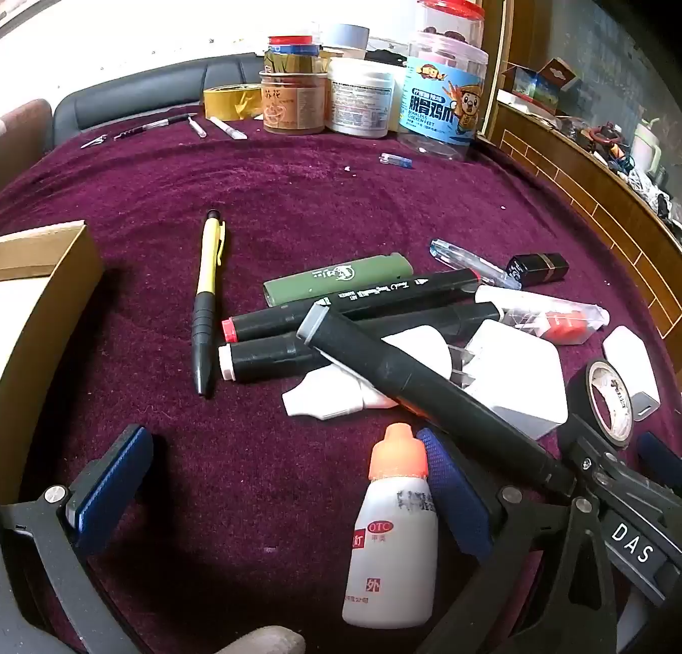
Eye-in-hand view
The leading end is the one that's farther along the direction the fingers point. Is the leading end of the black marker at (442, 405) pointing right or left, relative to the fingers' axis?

Left

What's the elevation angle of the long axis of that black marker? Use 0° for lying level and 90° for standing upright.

8°

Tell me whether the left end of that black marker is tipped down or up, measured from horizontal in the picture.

Up

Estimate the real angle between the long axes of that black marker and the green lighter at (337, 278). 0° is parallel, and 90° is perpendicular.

53°

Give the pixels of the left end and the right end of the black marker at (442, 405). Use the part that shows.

(305, 316) and (570, 496)

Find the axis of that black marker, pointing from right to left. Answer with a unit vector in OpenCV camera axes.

[-0.85, -0.53, 0.05]

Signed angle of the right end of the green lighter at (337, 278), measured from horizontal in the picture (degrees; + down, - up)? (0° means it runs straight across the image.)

-13

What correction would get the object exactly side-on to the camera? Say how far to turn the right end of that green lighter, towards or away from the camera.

Turn it 24° towards the camera

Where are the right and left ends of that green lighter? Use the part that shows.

(411, 262) and (264, 296)

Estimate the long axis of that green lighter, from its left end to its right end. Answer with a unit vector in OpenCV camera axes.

[0.90, -0.26, 0.35]

